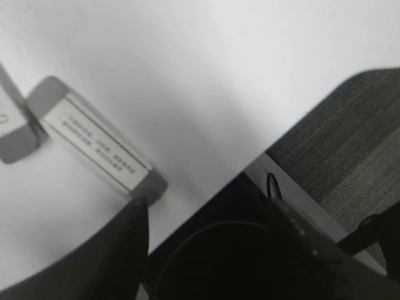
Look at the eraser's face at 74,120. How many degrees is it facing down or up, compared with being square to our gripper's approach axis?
Up by 14 degrees.
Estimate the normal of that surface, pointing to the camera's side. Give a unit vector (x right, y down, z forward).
[0.30, 0.16, -0.94]
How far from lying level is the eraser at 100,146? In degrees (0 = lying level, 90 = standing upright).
5 degrees.
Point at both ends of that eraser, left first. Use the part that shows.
35,87 and 158,198
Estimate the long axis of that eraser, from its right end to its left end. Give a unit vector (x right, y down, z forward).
[-0.67, -0.68, -0.29]
